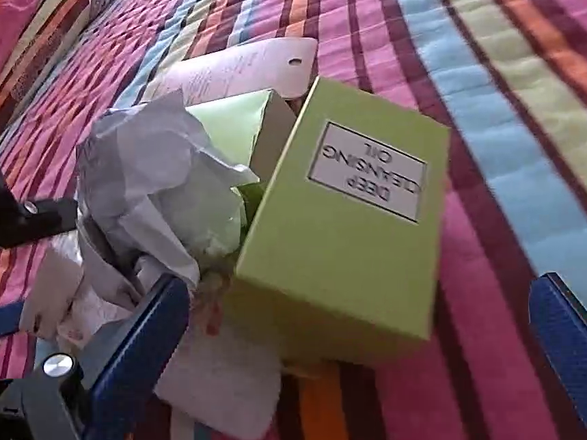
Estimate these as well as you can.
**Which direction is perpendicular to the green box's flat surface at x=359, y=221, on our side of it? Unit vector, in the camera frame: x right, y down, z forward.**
[0.19, -0.43, -0.88]

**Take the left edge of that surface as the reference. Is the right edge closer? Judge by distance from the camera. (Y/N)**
N

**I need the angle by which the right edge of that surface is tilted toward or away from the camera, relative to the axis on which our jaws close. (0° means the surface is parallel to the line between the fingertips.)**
Away from the camera by 19 deg

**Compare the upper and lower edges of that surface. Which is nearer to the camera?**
The lower edge

